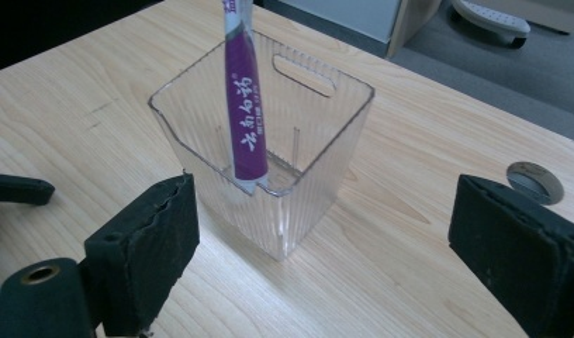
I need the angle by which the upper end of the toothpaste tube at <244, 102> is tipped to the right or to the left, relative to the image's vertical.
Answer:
4 degrees left
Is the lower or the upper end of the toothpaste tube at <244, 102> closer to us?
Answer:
Upper
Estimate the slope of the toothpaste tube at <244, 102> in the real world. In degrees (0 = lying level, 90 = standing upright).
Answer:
68 degrees
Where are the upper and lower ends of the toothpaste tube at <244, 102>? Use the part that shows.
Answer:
<237, 0> and <251, 192>
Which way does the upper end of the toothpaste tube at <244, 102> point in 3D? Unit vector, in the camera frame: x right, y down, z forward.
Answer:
[0.00, -0.85, -0.53]
